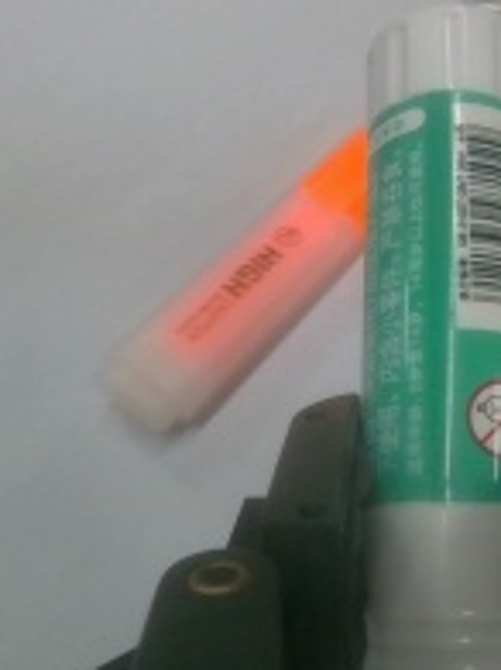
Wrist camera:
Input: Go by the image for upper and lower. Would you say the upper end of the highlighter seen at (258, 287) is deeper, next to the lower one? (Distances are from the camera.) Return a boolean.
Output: True
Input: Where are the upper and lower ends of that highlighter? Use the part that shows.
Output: (384, 156) and (133, 419)
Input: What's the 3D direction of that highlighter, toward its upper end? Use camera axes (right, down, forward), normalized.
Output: (0.64, -0.69, 0.35)
